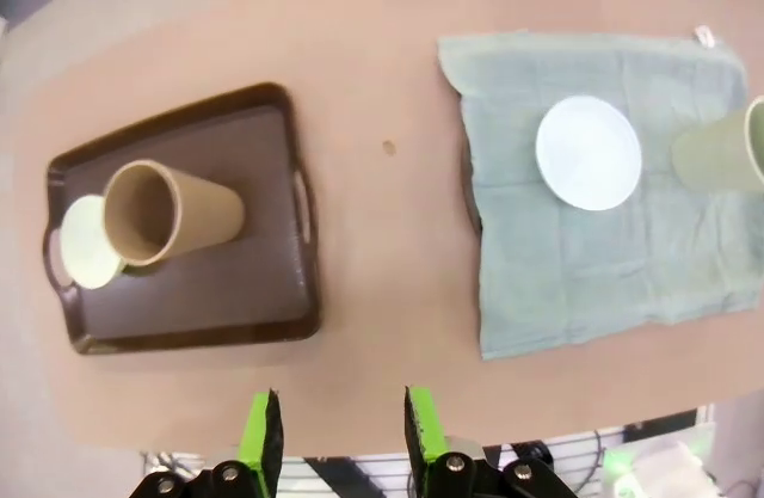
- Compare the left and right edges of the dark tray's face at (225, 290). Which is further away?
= Left
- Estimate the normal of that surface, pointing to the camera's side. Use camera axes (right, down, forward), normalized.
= [-0.10, 0.05, -0.99]
